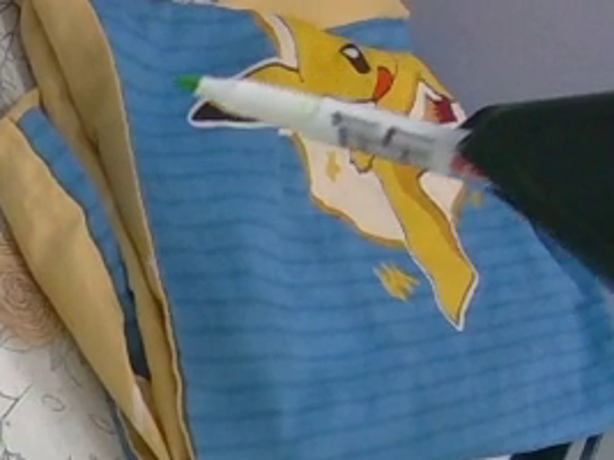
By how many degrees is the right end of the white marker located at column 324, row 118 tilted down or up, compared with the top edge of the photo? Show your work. Ends: right column 487, row 159; left column 178, row 81
Result: down by 14°
